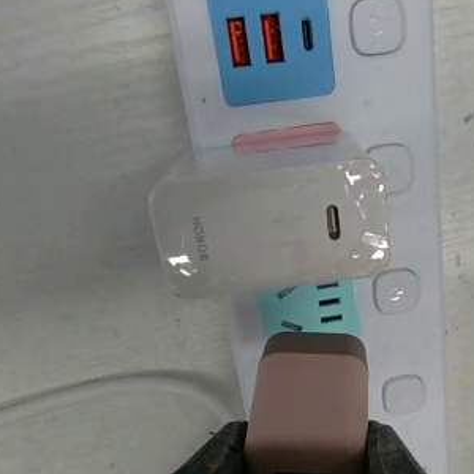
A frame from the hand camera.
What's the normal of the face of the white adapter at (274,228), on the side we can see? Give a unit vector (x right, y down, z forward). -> (-0.03, 0.23, -0.97)
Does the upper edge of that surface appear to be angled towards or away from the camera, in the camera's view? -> towards
